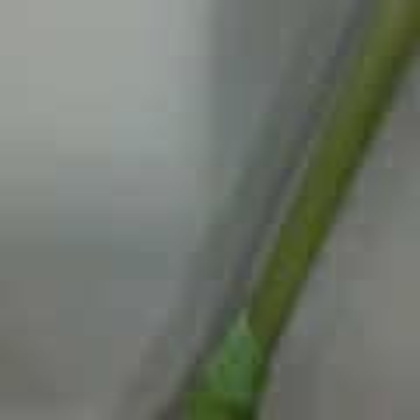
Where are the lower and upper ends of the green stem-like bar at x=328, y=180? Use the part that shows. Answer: x=255, y=338 and x=413, y=0
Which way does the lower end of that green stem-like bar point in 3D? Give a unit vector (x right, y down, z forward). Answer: (-0.38, 0.91, 0.16)
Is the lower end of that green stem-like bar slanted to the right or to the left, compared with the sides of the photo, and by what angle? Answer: 25° left
